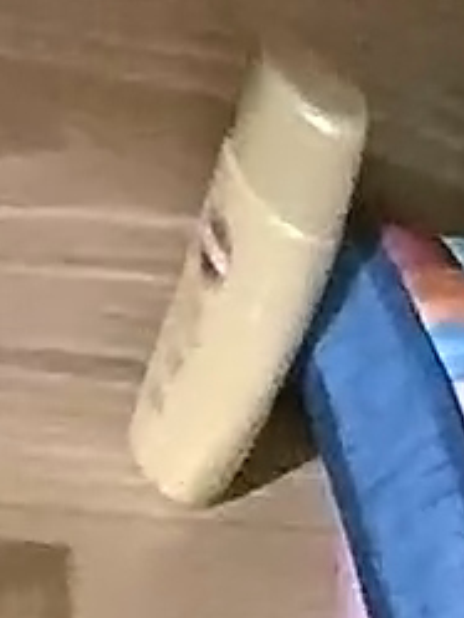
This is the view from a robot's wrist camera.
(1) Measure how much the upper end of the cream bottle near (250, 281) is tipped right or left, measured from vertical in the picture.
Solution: 19° right.
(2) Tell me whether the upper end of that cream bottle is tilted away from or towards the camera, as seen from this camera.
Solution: Towards.
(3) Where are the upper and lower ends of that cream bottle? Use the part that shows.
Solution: (319, 61) and (166, 495)
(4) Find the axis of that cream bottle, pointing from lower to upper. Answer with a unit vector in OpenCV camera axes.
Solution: (0.32, -0.80, -0.51)
